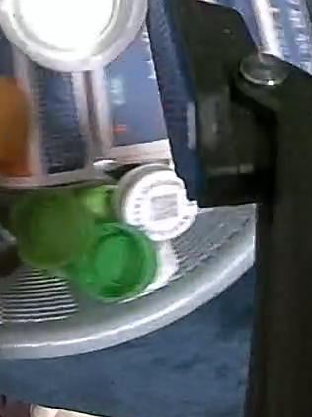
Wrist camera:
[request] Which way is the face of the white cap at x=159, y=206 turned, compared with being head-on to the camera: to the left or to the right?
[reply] right
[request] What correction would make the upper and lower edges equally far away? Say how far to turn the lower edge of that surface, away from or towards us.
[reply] turn it towards us by 22°
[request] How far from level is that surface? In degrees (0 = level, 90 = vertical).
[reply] 15°
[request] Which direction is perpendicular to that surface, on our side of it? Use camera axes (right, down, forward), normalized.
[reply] (0.35, 0.36, -0.86)
